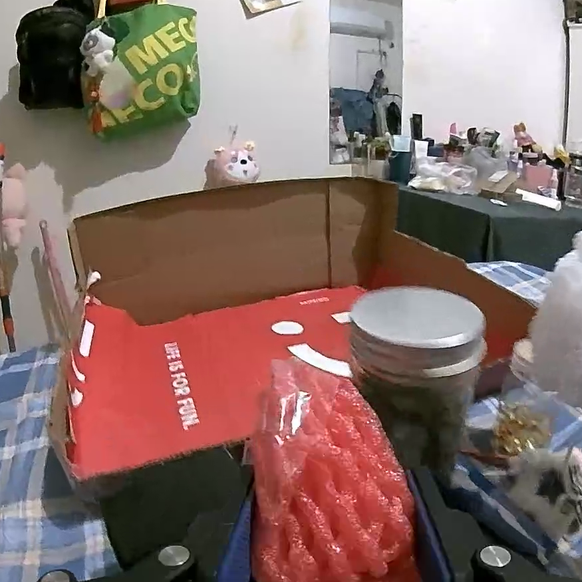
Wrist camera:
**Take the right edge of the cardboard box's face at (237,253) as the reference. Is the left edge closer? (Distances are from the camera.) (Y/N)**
Y

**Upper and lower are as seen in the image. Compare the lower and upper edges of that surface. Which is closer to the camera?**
Upper

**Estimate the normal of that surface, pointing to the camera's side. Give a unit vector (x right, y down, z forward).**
x=0.34, y=0.32, z=-0.89

